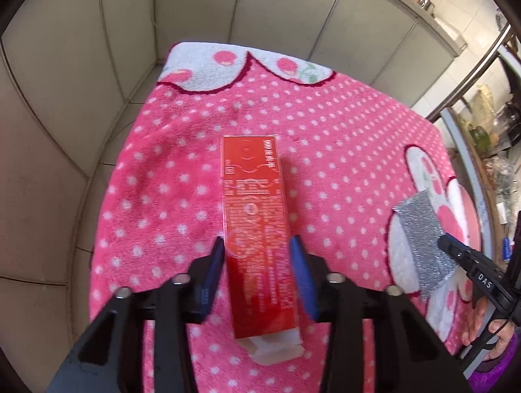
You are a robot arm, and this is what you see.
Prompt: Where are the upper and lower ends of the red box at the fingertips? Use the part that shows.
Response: x=246, y=134 and x=266, y=336

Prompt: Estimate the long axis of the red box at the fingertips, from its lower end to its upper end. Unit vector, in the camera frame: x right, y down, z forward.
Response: (-0.10, -0.94, 0.33)

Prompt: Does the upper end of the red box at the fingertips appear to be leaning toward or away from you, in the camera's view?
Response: away from me

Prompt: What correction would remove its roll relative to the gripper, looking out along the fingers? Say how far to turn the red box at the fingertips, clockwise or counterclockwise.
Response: turn it 7° clockwise

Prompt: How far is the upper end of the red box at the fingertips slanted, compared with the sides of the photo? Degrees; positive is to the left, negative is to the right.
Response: 6

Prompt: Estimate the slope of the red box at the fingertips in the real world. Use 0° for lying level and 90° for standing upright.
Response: 0°

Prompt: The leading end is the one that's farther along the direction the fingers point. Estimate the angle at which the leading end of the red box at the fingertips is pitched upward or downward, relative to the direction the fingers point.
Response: 54° upward

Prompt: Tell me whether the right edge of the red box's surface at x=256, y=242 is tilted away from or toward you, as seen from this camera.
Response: away from me

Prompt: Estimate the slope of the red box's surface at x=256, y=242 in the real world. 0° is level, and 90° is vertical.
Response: 3°

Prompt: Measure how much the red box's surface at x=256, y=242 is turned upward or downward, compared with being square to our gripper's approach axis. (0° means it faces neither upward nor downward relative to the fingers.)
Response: 37° upward

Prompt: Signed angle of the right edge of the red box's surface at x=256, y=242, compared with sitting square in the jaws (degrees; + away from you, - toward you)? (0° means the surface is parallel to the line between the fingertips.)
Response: 10

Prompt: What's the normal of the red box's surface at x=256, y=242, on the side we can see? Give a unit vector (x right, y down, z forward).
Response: (0.19, -0.35, -0.92)

